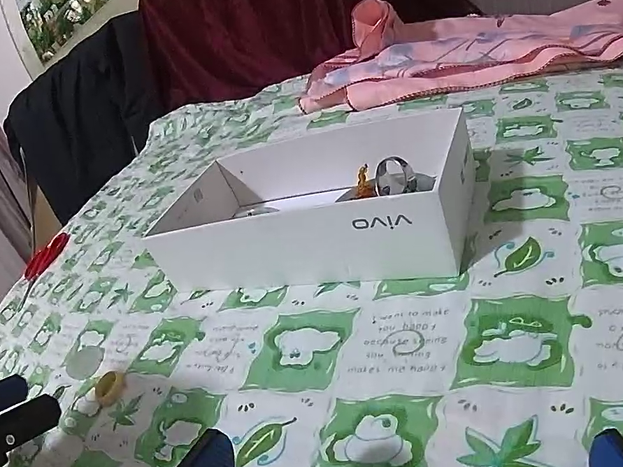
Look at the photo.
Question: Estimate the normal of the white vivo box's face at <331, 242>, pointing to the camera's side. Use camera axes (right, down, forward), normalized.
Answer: (-0.36, 0.61, -0.71)

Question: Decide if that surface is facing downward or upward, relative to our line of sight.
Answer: down

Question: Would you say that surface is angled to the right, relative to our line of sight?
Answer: no

